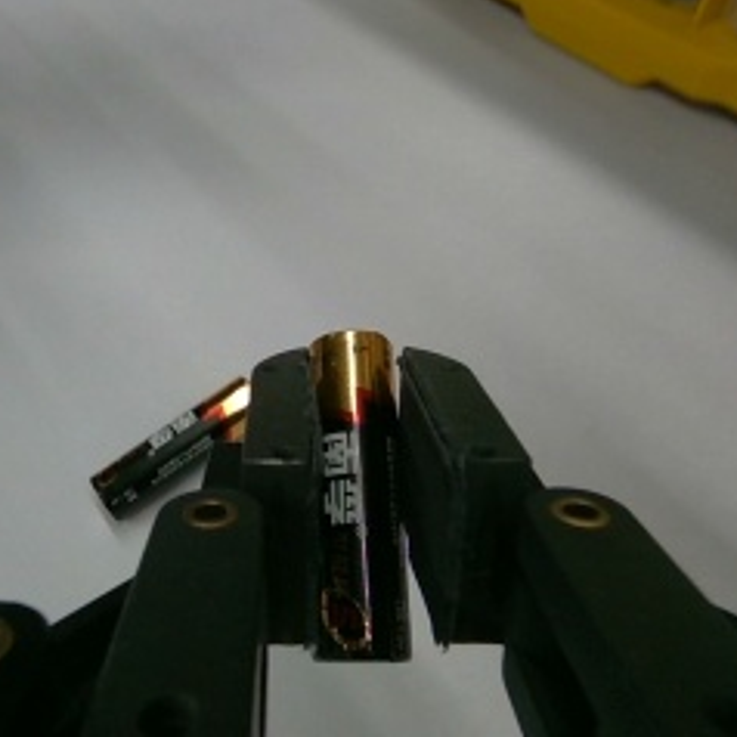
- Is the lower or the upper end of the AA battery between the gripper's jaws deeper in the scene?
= The upper end.
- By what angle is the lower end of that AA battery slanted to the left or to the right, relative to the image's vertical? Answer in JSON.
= {"direction": "none", "degrees": 0}
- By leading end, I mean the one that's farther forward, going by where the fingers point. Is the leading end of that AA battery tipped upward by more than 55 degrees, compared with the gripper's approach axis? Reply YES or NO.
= NO
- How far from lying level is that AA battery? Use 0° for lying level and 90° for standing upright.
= 2 degrees.
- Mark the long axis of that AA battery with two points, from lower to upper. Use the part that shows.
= (x=358, y=658) and (x=359, y=332)
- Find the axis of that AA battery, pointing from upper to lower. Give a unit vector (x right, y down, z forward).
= x=0.00, y=0.83, z=-0.56
